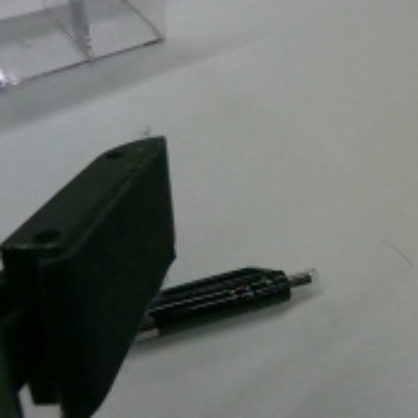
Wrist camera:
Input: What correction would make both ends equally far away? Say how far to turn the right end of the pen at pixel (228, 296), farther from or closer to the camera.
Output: turn it closer to the camera by 8°
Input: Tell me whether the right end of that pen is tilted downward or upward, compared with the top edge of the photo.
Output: upward
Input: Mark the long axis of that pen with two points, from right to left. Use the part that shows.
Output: (316, 275) and (133, 319)
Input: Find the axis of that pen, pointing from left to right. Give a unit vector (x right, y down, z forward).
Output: [0.98, -0.17, 0.12]
